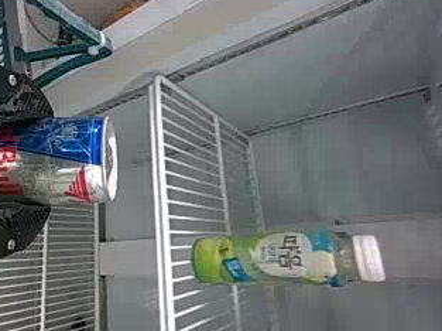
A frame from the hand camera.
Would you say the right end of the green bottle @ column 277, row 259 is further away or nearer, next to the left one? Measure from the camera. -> nearer
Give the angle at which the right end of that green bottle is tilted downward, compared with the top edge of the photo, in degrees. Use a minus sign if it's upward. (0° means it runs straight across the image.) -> -2
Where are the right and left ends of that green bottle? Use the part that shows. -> column 380, row 256 and column 193, row 261
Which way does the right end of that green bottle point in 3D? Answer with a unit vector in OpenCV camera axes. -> (0.92, -0.20, -0.34)
